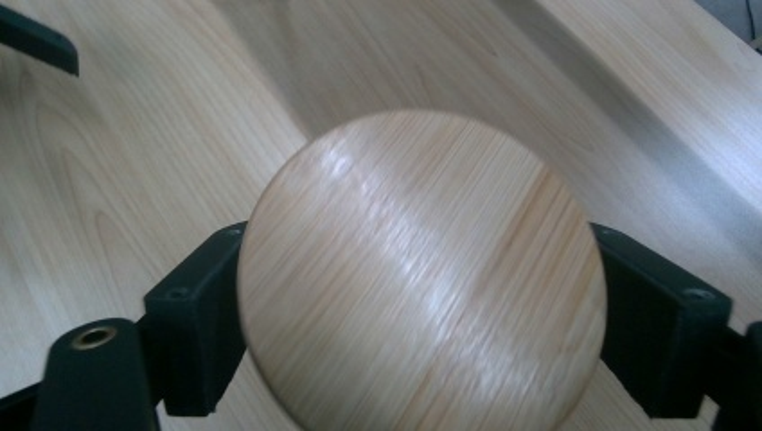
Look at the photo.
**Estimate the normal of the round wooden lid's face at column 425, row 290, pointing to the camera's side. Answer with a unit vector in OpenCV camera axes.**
(0.06, -0.36, -0.93)

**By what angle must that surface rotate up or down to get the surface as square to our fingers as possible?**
Turn it down by 38 degrees.

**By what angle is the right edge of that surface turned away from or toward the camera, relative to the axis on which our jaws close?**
Away from the camera by 3 degrees.

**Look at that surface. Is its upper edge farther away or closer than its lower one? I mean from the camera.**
Farther away.

